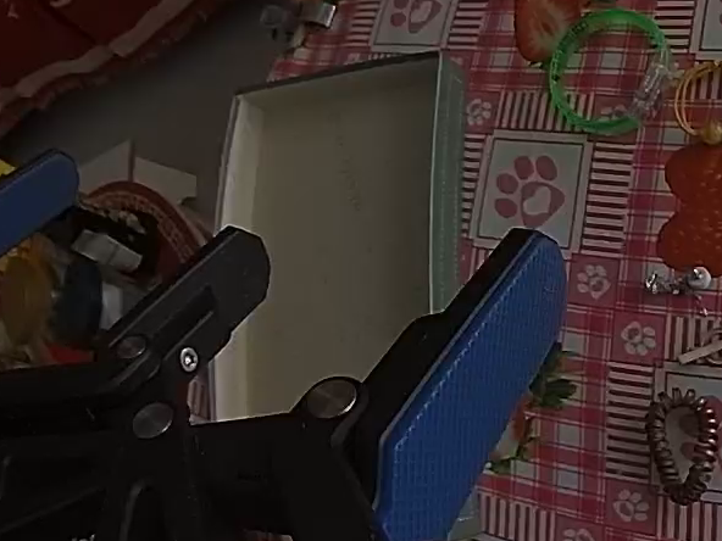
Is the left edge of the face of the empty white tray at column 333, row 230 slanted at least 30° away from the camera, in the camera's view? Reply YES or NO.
YES
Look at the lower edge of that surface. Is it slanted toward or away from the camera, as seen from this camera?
Toward.
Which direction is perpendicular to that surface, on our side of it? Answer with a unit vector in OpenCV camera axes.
[-0.66, -0.15, -0.74]
